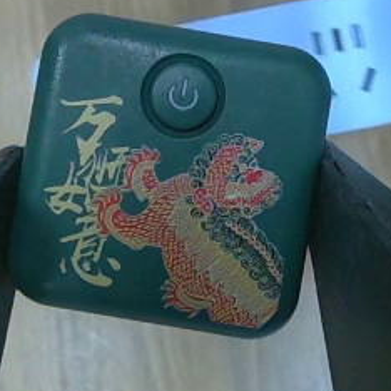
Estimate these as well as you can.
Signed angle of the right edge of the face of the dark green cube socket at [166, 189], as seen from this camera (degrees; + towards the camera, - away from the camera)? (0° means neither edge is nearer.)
0

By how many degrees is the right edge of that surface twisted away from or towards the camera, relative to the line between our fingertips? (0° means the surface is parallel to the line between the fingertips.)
away from the camera by 3°

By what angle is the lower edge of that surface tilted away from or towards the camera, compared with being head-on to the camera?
away from the camera by 7°

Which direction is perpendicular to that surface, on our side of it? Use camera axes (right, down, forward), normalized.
[0.05, 0.14, -0.99]

